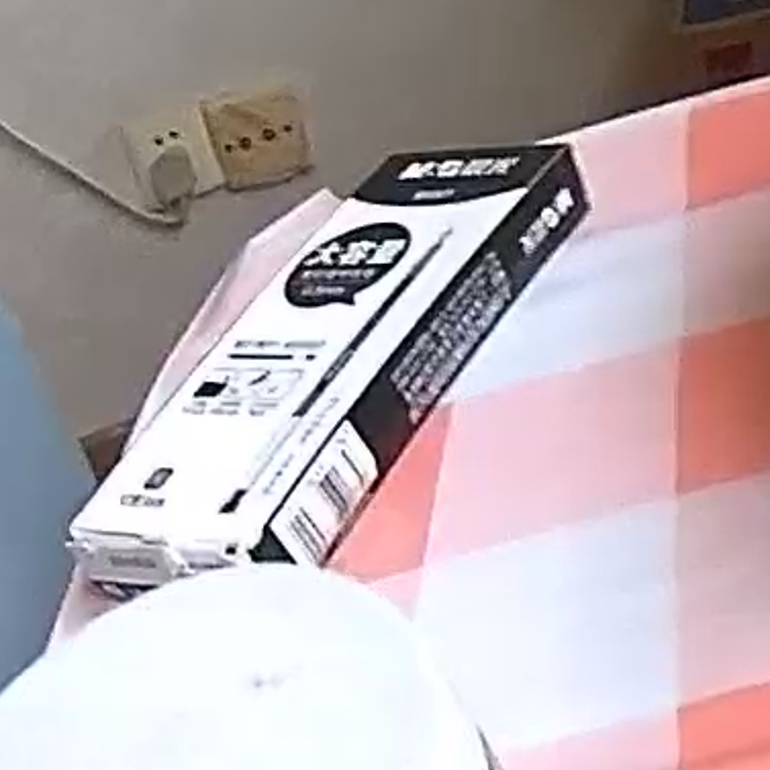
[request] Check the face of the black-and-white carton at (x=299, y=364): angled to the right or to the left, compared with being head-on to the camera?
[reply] left
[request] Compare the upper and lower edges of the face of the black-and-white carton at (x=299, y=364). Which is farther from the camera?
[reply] the upper edge
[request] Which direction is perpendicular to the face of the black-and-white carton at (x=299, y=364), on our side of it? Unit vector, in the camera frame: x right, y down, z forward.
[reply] x=-0.37, y=-0.79, z=-0.49
